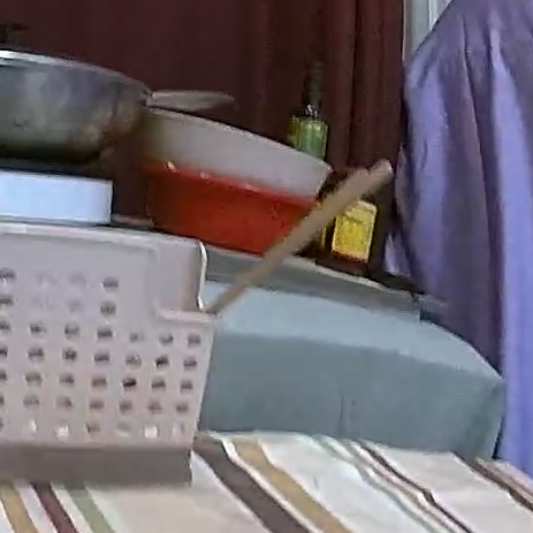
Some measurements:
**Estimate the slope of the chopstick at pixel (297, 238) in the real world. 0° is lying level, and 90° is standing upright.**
52°.

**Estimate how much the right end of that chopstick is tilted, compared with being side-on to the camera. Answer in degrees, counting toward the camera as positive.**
7

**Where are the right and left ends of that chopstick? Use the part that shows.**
(386, 161) and (207, 317)

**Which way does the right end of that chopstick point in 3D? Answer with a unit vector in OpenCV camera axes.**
(0.74, -0.65, -0.18)

